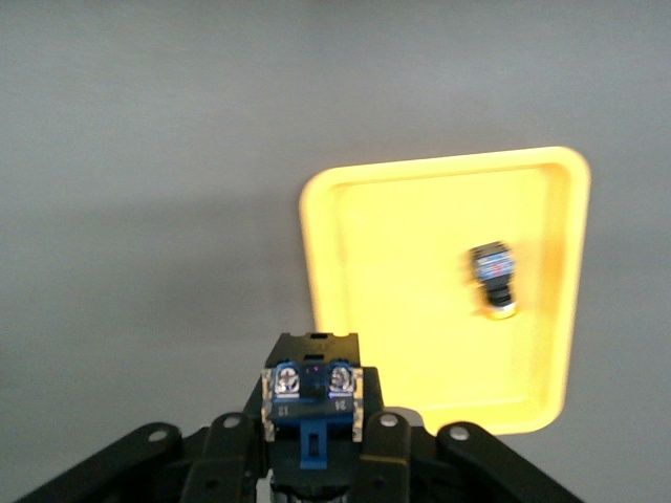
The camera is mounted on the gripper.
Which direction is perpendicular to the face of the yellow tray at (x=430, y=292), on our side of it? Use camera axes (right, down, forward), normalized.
(0.00, 0.35, -0.93)

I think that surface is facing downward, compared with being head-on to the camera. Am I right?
Yes.

